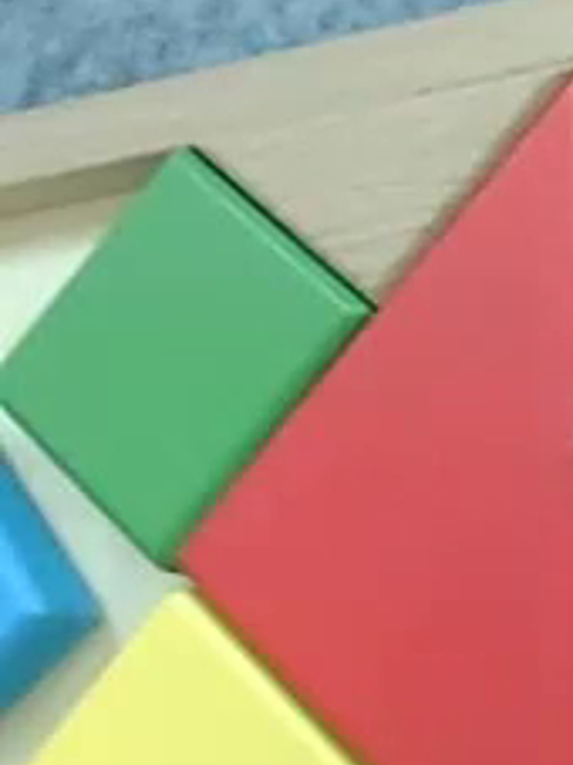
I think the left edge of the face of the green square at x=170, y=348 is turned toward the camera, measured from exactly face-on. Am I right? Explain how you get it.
Normal (right, down, forward): x=-0.62, y=-0.23, z=-0.75
Result: No.
